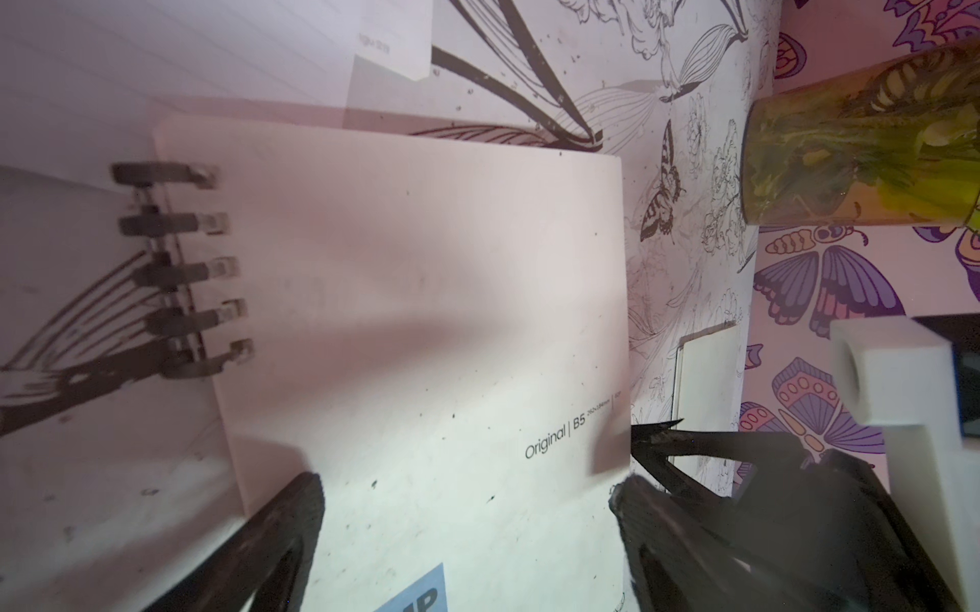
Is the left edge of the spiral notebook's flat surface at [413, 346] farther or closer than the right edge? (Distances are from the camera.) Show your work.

Normal (right, down, forward): x=0.61, y=0.12, z=-0.79
Result: Closer.

